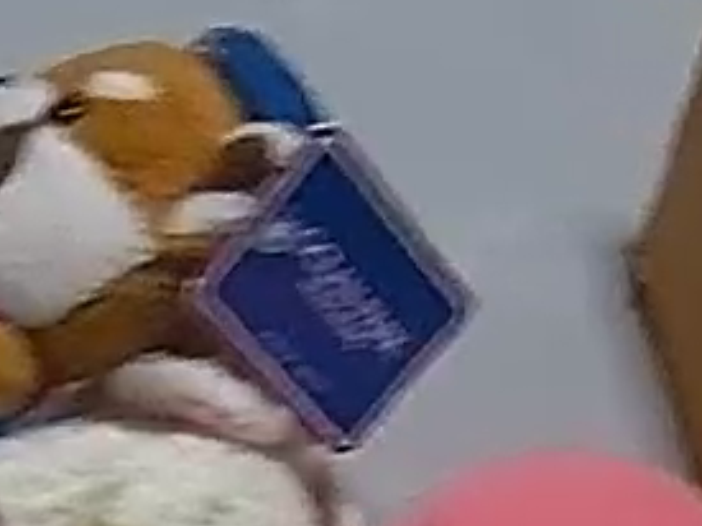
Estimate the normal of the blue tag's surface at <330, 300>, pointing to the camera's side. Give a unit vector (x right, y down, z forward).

x=0.67, y=0.33, z=-0.66

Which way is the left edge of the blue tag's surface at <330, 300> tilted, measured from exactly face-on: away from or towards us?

towards

